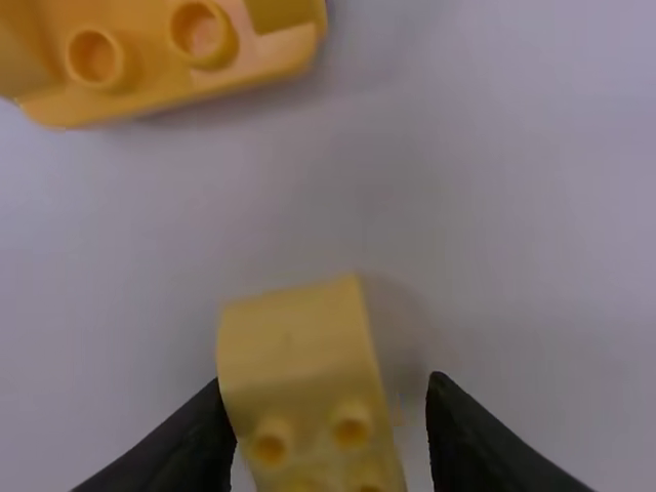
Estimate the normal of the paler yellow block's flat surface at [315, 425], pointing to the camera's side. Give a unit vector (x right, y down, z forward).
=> [0.01, 0.27, -0.96]
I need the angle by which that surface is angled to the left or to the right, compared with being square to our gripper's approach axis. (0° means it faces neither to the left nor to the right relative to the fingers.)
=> To the right by 1 degree.
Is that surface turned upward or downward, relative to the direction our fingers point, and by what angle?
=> Upward by 9 degrees.
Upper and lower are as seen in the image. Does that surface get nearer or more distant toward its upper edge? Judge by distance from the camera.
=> Nearer.
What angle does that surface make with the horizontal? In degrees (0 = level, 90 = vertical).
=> 2 degrees.
